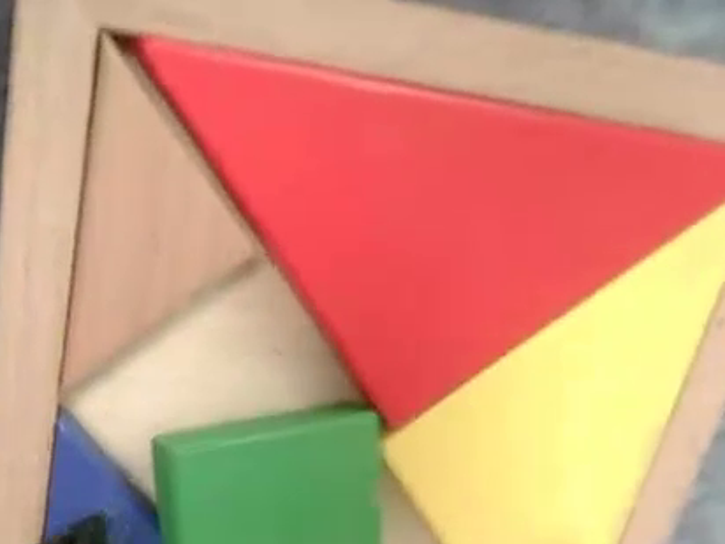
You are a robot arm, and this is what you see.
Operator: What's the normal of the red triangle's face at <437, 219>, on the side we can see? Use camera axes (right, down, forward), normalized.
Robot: (0.40, 0.18, -0.90)
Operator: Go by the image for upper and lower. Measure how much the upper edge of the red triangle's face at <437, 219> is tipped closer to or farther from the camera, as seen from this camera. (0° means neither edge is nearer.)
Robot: Closer to the camera by 8 degrees
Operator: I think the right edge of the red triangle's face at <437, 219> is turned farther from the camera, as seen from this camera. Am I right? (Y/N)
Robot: Y
